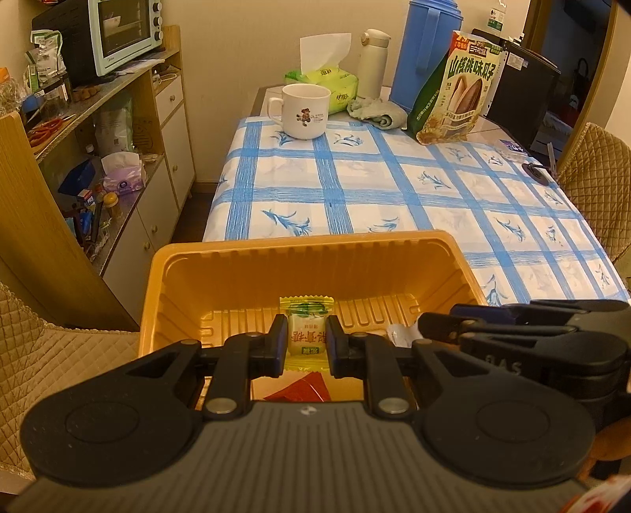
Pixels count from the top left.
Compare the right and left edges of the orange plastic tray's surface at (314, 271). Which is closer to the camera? left
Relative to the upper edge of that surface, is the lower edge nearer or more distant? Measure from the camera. more distant
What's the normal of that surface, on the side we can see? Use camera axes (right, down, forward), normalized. (0.19, 0.56, -0.80)
